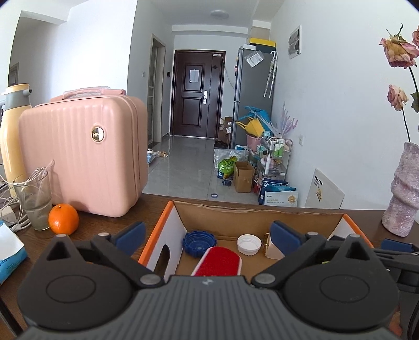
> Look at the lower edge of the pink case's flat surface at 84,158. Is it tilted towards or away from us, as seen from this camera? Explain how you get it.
Normal (right, down, forward): [0.00, 0.38, -0.93]
Result: away from us
